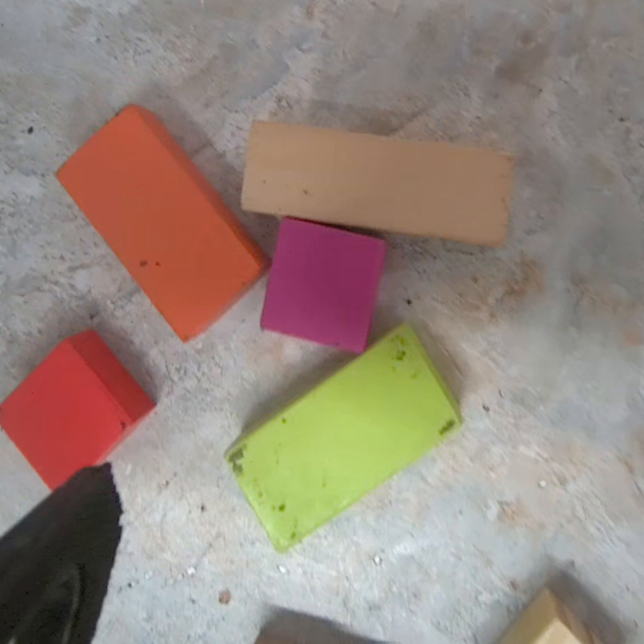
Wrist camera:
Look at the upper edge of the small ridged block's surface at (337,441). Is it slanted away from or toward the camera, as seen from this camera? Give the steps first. Normal (right, down, forward): [-0.18, 0.18, -0.97]
Result: toward the camera
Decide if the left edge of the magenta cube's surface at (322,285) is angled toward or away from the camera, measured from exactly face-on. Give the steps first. Normal (right, down, forward): [-0.18, 0.17, -0.97]
Result: away from the camera
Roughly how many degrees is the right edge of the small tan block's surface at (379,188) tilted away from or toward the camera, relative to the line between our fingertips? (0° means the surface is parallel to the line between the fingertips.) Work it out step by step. Normal (right, down, forward): [-0.18, 0.16, -0.97]
Line between the fingertips: [0.99, 0.01, -0.11]
Result: 4 degrees toward the camera
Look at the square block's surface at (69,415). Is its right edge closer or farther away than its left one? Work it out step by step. Normal (right, down, forward): [-0.18, 0.16, -0.97]
Result: closer
